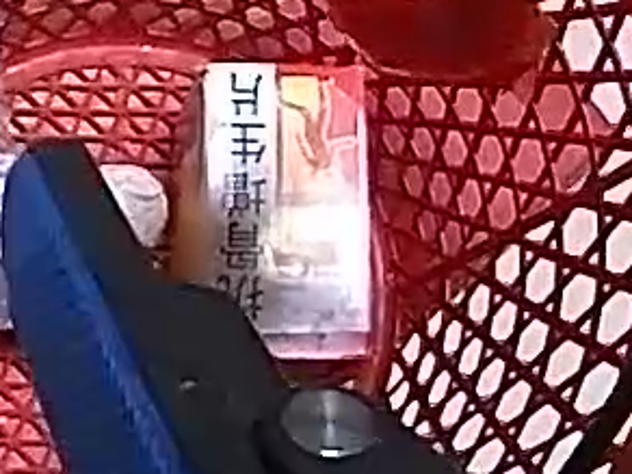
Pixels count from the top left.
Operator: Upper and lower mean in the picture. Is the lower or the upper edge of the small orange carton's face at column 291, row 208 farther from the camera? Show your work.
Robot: Normal (right, down, forward): (0.23, -0.22, -0.95)
Result: the upper edge
